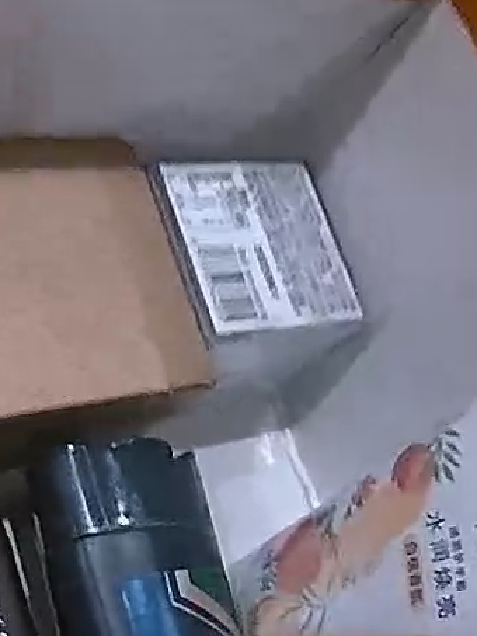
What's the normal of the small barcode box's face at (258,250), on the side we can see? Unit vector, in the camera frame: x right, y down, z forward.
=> (0.60, -0.37, -0.71)
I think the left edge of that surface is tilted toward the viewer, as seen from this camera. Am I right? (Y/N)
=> Y
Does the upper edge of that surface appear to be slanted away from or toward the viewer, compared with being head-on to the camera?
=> away
